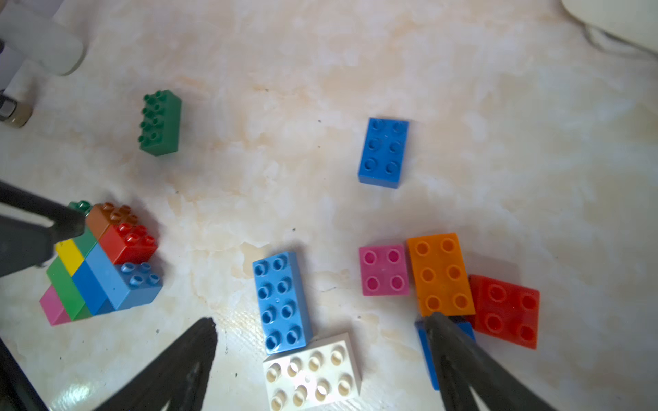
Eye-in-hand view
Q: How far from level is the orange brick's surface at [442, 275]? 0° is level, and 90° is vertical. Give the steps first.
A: Normal (right, down, forward): [-0.25, -0.28, -0.93]
Up: [-0.20, -0.24, -0.95]
Result: 4°
